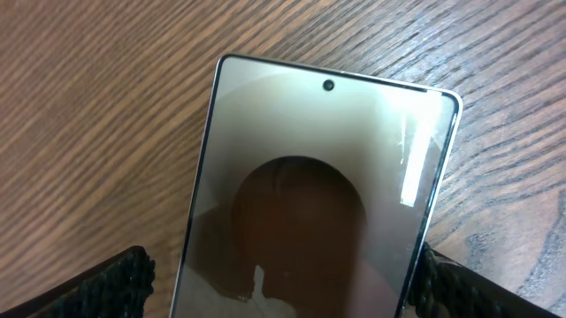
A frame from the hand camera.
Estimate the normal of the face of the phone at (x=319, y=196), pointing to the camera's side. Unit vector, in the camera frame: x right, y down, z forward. [-0.21, 0.05, -0.98]
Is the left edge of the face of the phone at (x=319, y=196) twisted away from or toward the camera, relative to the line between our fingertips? Away
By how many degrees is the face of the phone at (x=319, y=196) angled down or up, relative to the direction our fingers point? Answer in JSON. {"direction": "up", "degrees": 23}
